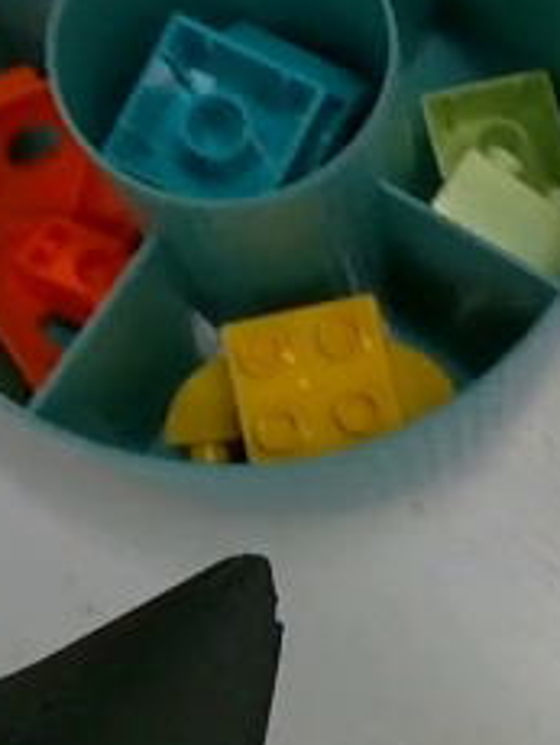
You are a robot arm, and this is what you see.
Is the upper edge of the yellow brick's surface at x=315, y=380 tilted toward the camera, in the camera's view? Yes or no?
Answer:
No
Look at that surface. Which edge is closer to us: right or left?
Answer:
The right edge
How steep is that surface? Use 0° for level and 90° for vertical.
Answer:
2 degrees
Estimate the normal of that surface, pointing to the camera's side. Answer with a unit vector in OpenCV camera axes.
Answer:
[-0.18, -0.26, -0.95]
